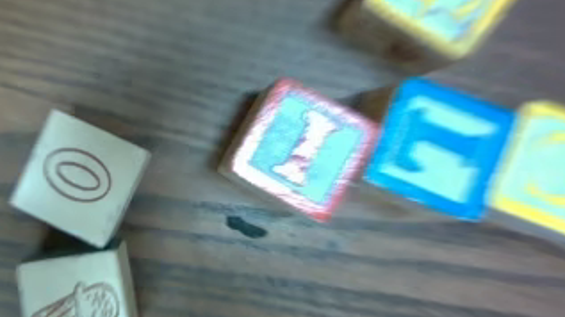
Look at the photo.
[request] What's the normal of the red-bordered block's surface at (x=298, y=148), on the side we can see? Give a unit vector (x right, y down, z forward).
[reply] x=0.18, y=-0.04, z=-0.98
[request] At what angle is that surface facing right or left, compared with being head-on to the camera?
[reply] right by 12°
